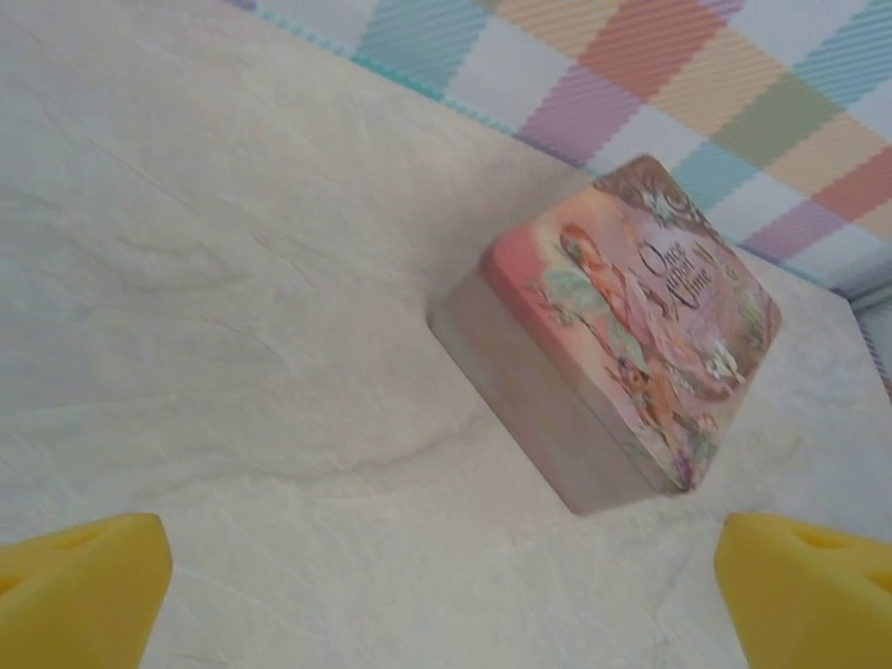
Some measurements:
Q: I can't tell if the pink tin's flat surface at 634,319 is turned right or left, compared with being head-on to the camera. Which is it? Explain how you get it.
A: Normal (right, down, forward): [0.49, -0.43, -0.75]
Result: Right.
